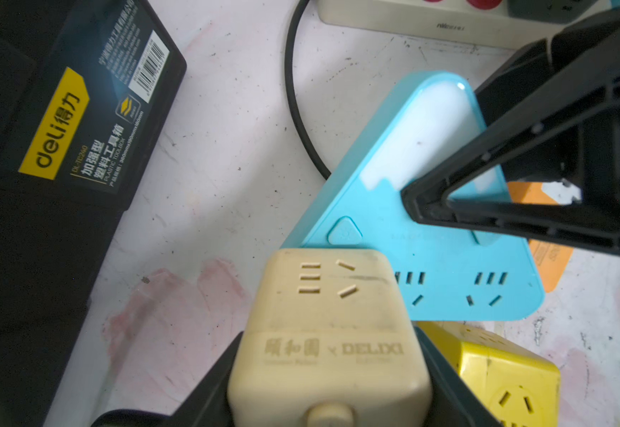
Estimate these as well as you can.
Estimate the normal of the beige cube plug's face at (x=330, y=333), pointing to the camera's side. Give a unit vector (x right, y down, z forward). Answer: (-0.02, -0.87, -0.49)
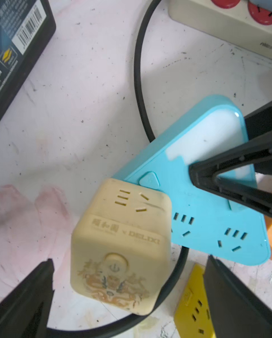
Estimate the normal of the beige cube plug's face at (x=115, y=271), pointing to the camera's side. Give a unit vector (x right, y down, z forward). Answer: (-0.14, 0.32, -0.94)
